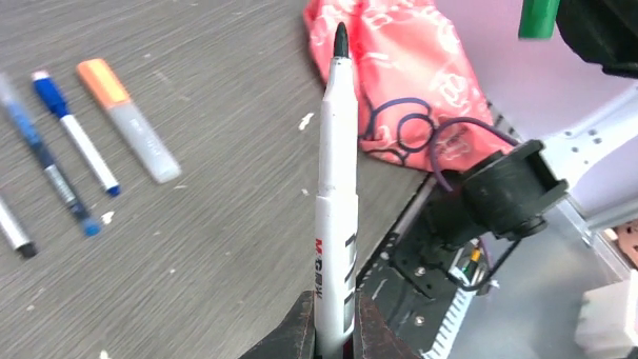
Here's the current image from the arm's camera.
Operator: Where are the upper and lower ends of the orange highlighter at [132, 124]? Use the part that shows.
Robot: [86, 60] and [171, 180]
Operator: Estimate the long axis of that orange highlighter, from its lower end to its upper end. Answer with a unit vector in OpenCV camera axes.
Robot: [-0.57, -0.82, 0.10]
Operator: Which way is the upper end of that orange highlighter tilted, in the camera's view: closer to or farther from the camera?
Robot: Farther.
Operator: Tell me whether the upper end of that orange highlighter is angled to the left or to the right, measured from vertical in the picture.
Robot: Left.
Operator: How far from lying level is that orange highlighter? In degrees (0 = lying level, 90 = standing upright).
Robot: 3 deg.
